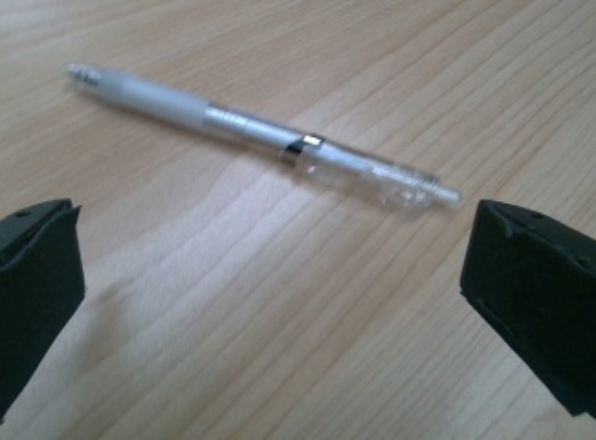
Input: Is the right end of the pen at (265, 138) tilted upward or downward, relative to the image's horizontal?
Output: Downward.
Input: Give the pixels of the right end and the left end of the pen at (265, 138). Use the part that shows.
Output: (458, 207) and (68, 68)
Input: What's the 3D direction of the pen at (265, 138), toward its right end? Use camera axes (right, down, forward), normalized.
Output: (0.93, 0.34, 0.13)
